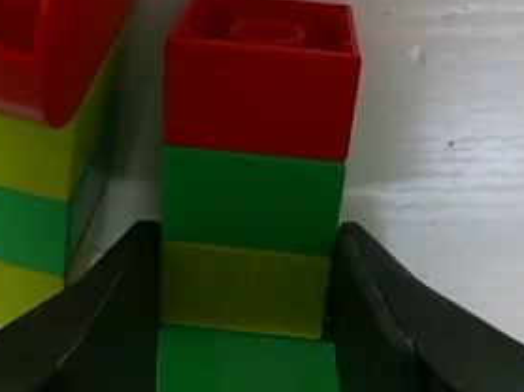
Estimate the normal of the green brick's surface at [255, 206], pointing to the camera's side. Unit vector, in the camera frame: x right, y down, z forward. [-0.03, 0.48, -0.88]
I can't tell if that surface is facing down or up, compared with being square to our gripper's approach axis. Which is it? Up.
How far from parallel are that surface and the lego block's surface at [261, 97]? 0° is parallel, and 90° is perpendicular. 2°.
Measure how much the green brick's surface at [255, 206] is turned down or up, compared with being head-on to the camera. 30° down.
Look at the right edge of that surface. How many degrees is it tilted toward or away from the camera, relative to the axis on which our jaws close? 2° toward.
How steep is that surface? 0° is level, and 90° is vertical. 3°.
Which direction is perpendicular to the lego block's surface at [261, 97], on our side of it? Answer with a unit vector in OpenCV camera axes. [-0.03, 0.51, -0.86]
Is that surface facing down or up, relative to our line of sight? Down.
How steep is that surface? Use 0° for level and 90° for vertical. 2°.
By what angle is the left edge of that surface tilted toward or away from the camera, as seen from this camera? 2° away.
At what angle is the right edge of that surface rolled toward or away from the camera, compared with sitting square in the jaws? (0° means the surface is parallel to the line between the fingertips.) 2° toward.
